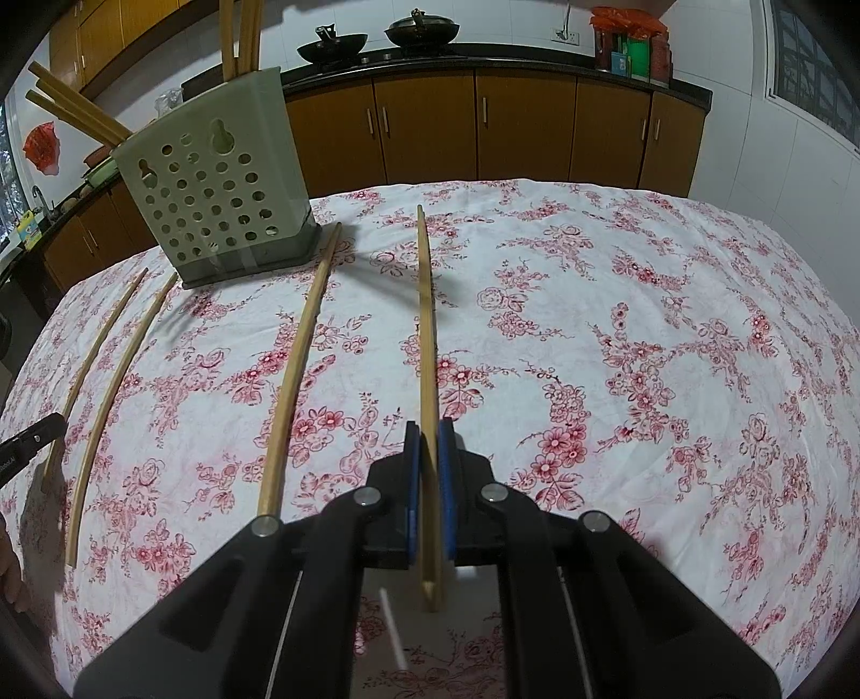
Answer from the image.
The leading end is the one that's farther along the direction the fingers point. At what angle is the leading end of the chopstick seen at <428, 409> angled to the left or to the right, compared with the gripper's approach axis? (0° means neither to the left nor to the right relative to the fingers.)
1 deg left
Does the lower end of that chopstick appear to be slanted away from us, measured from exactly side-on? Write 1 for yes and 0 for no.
0
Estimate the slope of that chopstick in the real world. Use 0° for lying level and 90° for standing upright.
1 deg
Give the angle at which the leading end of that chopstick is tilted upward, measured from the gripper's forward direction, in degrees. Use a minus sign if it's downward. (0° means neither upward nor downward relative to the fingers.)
34
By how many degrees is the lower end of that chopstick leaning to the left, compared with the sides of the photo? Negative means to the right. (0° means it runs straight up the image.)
-1
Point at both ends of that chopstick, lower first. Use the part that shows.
<433, 611> and <423, 205>
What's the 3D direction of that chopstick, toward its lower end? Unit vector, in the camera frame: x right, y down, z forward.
(0.02, 0.75, -0.66)
